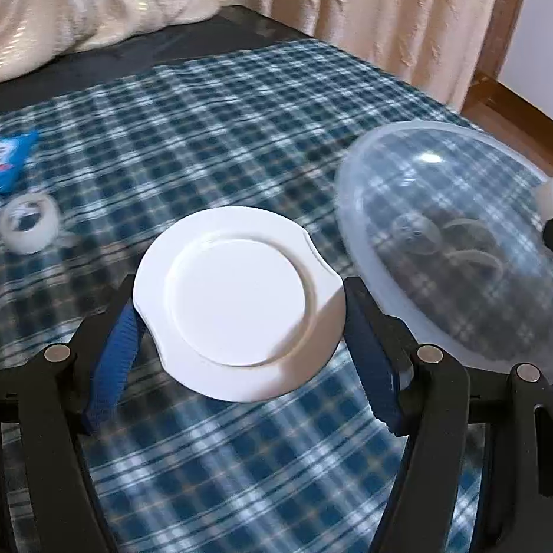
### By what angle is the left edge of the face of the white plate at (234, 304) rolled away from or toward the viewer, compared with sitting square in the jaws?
5 degrees toward

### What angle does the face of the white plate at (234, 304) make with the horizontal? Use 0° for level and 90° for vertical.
10 degrees

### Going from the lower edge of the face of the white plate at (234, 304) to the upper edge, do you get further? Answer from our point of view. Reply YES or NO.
YES

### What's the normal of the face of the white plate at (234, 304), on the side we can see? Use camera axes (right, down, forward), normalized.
(0.18, -0.38, -0.91)

